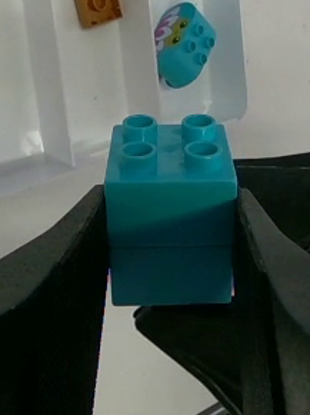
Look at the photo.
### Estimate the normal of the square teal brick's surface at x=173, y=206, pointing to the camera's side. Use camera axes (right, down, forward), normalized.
x=0.03, y=0.55, z=-0.83

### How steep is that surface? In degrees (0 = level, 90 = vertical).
47 deg

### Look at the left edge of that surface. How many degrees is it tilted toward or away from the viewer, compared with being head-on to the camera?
toward the viewer by 4 deg

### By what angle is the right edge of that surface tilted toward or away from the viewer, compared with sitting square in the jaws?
away from the viewer by 6 deg

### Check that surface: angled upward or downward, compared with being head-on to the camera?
downward

